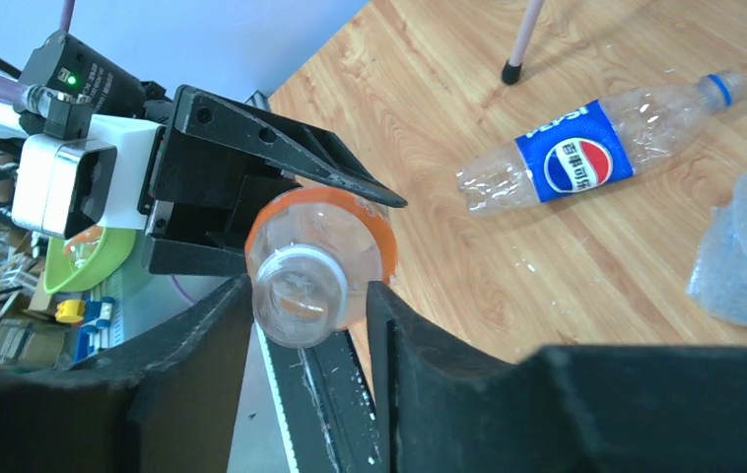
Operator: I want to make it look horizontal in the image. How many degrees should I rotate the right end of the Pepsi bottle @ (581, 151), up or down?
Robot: Turn it 21° down
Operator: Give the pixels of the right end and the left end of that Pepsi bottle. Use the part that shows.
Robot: (746, 87) and (463, 197)
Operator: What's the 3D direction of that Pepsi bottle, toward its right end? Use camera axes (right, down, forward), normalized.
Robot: (0.88, -0.34, -0.32)
